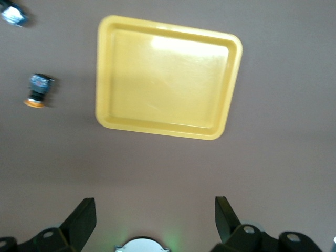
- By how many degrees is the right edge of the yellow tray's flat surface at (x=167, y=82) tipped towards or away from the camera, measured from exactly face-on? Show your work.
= Normal (right, down, forward): [0.02, 0.32, -0.95]
Result: 1 degree away
